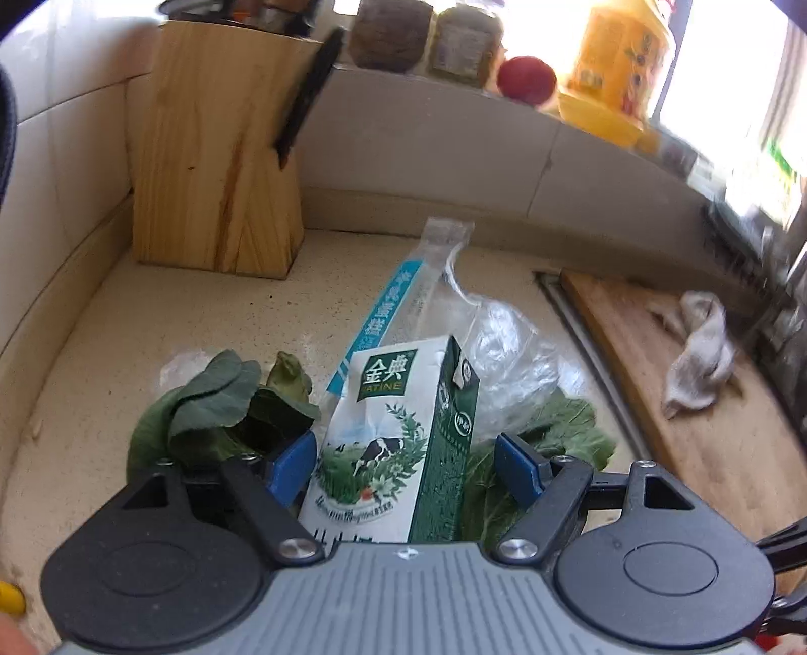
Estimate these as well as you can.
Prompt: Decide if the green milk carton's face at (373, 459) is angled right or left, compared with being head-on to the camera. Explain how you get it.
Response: Normal (right, down, forward): (-0.31, -0.50, -0.81)
Result: Left

